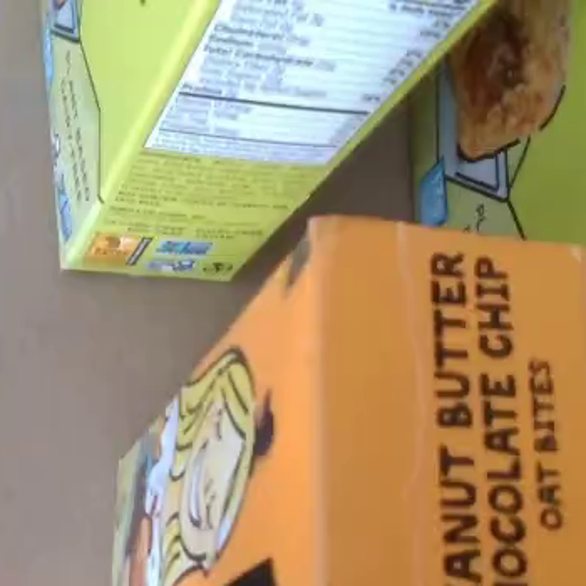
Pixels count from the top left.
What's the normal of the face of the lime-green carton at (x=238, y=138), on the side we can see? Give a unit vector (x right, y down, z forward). x=0.07, y=0.93, z=-0.35
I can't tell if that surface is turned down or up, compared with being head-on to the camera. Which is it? Down.
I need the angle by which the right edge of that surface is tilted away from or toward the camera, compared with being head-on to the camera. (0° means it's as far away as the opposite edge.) 7° away from the camera.
